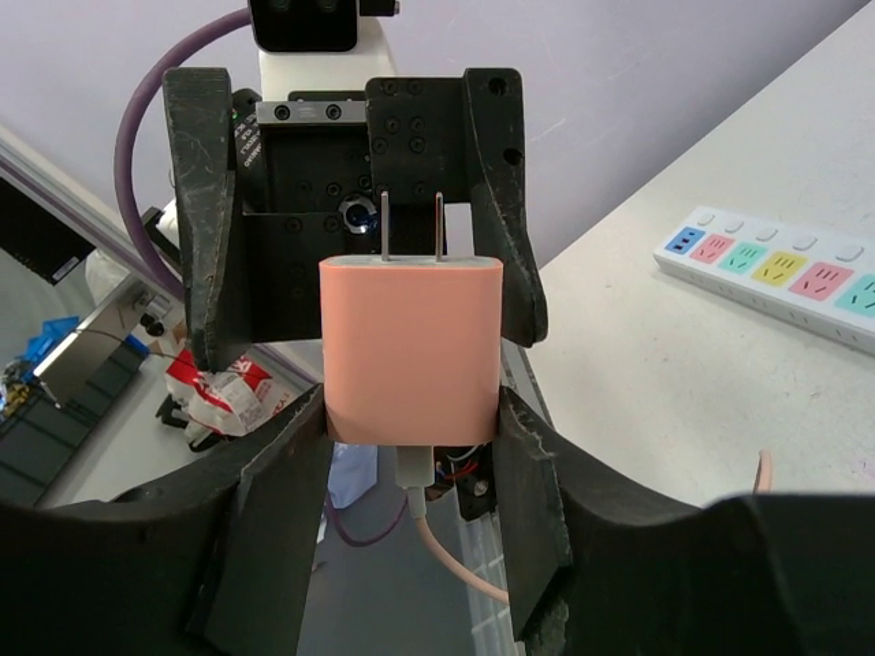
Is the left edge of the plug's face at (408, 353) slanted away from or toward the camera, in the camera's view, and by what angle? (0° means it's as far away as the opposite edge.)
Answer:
Away by 4 degrees.
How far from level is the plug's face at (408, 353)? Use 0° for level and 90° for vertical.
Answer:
75 degrees.
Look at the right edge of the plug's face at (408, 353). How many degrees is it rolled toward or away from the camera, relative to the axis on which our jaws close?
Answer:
Toward by 1 degree.
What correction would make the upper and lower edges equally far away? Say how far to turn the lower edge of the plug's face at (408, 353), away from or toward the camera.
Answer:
Turn it toward the camera by 15 degrees.
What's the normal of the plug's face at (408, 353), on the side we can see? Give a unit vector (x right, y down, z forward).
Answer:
[-0.02, 0.22, -0.98]
